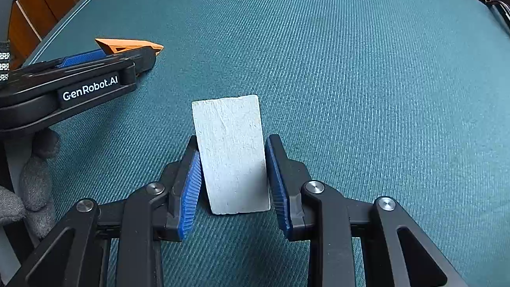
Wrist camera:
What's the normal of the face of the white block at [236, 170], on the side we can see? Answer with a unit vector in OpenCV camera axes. x=0.02, y=0.36, z=-0.93
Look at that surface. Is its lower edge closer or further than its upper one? Further
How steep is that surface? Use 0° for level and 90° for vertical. 47 degrees
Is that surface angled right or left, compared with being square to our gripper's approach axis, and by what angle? Left by 3 degrees
